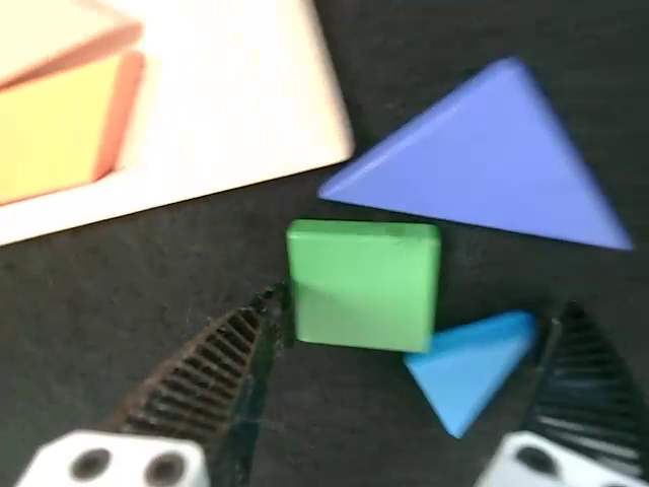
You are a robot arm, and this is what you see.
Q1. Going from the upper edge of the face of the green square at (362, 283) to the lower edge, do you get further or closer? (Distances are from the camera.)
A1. further

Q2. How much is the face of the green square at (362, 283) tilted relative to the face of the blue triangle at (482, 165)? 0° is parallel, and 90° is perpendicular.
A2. 2 degrees

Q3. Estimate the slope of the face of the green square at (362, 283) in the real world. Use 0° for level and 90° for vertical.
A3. 2 degrees

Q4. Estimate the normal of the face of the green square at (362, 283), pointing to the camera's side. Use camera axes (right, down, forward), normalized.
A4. (-0.13, 0.50, -0.86)

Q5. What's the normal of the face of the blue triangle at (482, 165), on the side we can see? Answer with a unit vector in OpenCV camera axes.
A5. (-0.10, 0.50, -0.86)

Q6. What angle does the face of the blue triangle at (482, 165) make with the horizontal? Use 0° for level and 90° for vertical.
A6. 1 degree

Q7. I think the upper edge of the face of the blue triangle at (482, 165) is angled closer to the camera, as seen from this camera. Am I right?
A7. yes

